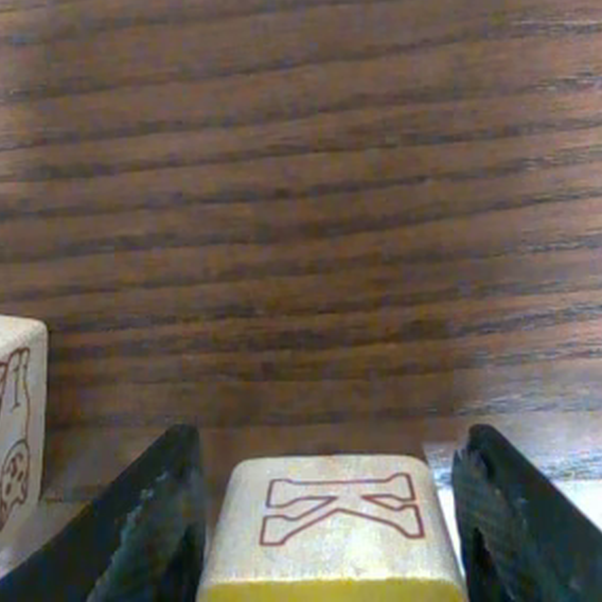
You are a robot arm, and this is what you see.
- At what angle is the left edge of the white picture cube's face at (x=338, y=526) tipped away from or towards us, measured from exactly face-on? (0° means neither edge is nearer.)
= 5 deg away.
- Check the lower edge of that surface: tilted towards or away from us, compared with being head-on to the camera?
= Towards.
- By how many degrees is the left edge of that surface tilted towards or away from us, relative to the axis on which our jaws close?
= 3 deg away.
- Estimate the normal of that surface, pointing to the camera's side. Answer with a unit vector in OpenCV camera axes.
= [-0.05, -0.97, -0.24]
